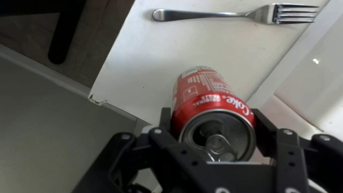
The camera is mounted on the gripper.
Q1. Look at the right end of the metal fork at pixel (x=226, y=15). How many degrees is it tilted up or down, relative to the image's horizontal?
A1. 0°.

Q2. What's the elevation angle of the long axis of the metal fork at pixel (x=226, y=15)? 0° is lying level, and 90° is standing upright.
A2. 1°.

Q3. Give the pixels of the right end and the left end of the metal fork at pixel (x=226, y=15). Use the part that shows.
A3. (x=316, y=14) and (x=152, y=15)

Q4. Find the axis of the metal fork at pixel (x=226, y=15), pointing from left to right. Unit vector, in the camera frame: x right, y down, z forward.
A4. x=1.00, y=-0.01, z=0.01

